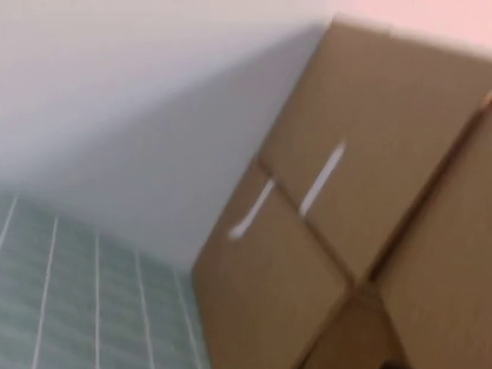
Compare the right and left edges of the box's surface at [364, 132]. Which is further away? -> left
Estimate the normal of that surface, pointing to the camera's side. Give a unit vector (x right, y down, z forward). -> (-0.86, -0.43, -0.27)
